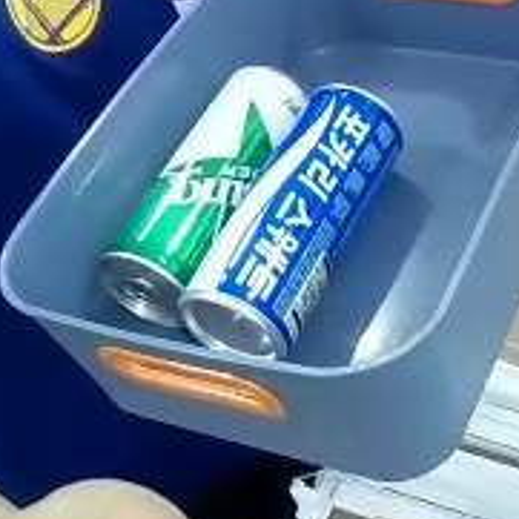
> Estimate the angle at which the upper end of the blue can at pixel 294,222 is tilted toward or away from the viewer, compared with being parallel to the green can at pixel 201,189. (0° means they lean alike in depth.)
3 degrees away
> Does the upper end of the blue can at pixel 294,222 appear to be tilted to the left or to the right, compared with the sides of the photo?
right
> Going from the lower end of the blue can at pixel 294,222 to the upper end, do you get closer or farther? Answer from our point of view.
farther
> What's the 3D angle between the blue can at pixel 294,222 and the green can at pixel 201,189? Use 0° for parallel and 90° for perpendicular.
3 degrees
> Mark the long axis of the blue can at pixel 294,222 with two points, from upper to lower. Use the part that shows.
376,97 and 215,348
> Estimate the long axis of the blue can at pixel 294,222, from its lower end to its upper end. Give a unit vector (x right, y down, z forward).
x=0.46, y=-0.74, z=0.49
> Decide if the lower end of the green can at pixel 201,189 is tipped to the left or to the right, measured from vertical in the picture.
left
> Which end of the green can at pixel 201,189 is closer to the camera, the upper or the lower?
lower
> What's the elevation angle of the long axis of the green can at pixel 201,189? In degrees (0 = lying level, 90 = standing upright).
0 degrees
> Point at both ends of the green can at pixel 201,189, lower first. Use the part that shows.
124,307 and 282,72
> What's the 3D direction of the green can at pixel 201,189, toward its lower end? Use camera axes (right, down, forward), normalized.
x=-0.46, y=0.77, z=-0.45
